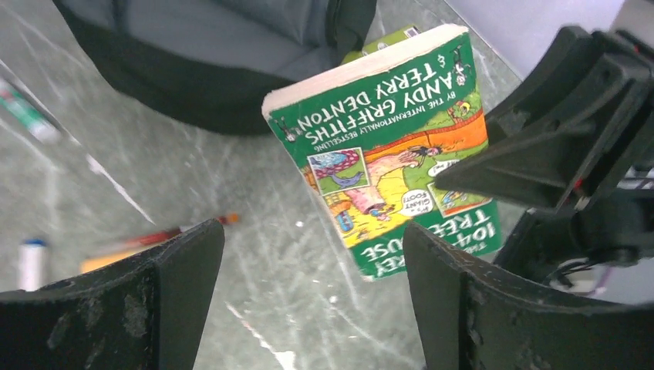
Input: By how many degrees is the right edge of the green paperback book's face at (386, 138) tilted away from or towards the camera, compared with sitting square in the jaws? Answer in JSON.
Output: {"direction": "away", "degrees": 4}
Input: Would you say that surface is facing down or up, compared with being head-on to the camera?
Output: down
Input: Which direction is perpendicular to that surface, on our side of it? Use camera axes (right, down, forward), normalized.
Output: x=0.06, y=0.67, z=-0.74
